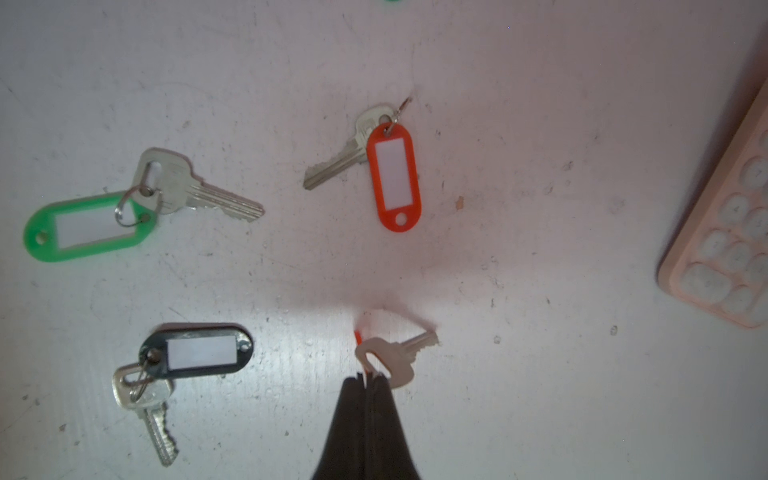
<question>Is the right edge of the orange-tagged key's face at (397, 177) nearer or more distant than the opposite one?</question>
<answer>More distant.</answer>
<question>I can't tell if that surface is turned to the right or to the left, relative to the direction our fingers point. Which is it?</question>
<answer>To the right.</answer>
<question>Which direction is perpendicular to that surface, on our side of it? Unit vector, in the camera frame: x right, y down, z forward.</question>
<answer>x=0.19, y=0.17, z=-0.97</answer>
